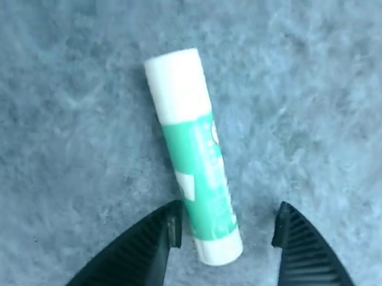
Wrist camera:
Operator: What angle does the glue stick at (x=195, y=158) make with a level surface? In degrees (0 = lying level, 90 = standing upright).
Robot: 3 deg
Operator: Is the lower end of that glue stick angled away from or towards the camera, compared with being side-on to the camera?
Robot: Away from the camera
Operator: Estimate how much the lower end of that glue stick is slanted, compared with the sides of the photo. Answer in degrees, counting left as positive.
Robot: -13
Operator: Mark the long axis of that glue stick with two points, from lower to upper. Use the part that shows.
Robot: (x=221, y=265) and (x=170, y=52)
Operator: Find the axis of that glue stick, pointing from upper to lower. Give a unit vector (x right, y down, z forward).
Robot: x=0.23, y=0.95, z=0.22
